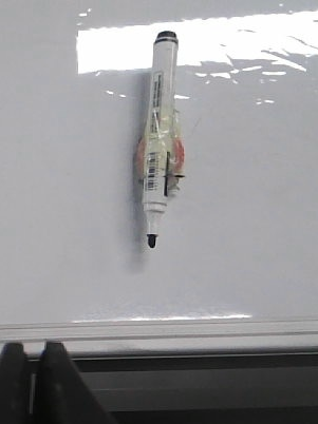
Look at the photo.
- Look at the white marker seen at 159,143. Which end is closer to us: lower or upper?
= The lower end
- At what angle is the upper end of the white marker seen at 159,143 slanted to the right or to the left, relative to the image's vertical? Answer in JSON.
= {"direction": "right", "degrees": 4}
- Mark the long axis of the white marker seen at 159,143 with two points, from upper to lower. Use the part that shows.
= 166,31 and 152,247
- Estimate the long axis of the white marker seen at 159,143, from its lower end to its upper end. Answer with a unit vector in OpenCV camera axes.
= (0.05, -0.97, 0.24)
